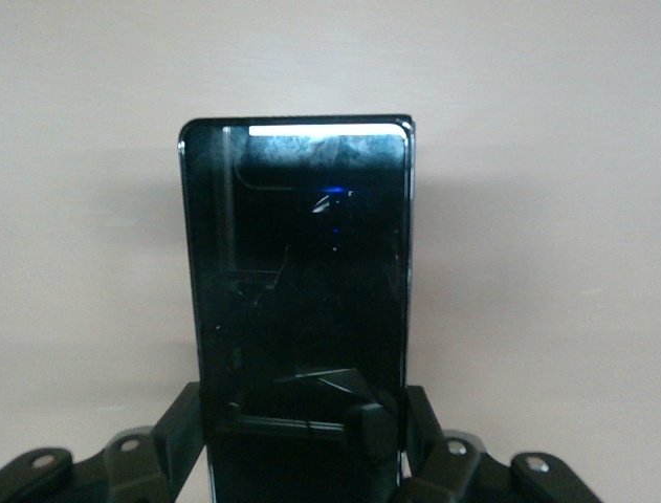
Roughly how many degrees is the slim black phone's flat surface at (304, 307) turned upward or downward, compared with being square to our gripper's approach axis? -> down by 5 deg
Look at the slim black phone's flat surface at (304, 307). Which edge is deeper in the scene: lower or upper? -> lower
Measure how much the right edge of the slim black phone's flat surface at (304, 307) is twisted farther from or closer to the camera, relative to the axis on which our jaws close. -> closer by 4 deg
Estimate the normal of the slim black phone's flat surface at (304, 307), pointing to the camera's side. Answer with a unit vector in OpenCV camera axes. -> x=-0.07, y=0.20, z=-0.98
